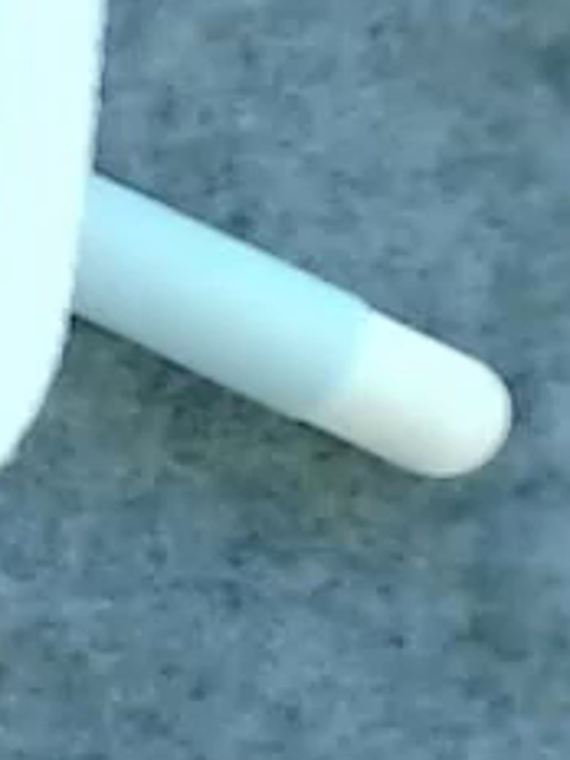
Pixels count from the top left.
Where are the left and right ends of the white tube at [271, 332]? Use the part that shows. [65, 230] and [500, 447]
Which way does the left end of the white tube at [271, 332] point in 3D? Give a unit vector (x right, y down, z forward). [-0.85, -0.46, -0.25]
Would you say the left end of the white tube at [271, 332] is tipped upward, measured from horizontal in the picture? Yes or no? Yes.
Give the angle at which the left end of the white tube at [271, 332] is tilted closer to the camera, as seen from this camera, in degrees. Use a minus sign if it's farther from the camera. 14
